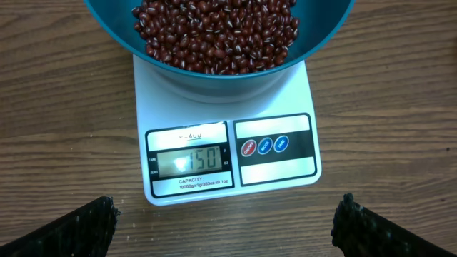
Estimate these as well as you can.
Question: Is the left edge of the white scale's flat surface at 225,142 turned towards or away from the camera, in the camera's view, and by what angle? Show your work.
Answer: Normal (right, down, forward): (0.09, -0.08, -0.99)
Result: towards by 4°

